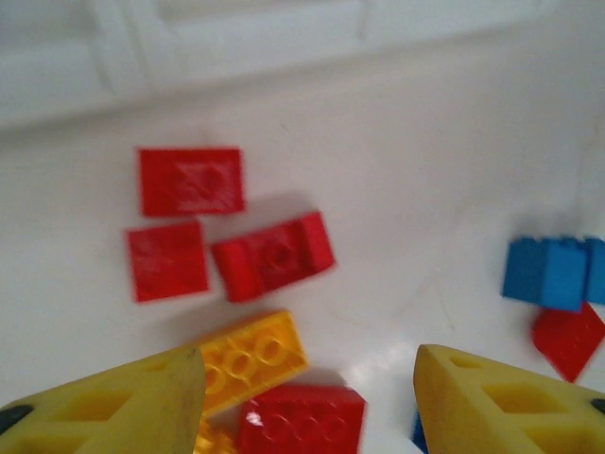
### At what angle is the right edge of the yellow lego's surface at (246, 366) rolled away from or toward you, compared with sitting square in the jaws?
away by 16 degrees

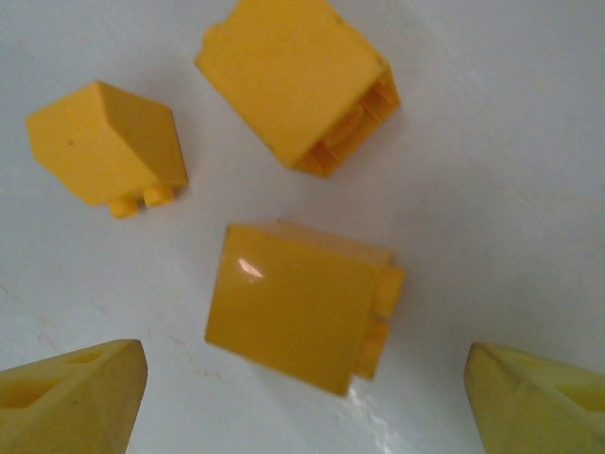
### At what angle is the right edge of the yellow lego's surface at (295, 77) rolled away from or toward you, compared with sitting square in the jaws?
toward by 18 degrees

